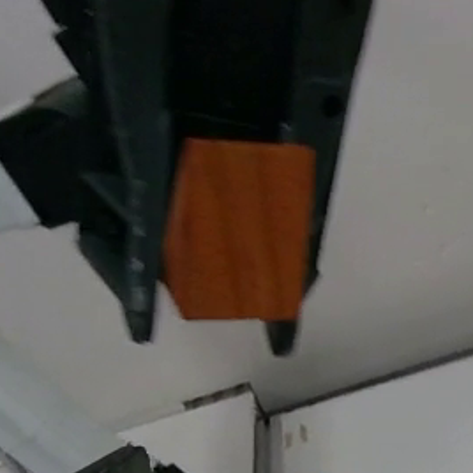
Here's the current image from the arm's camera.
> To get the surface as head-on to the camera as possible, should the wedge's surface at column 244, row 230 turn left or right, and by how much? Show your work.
Normal (right, down, forward): [-0.02, 0.27, -0.96]
Result: 0 degrees
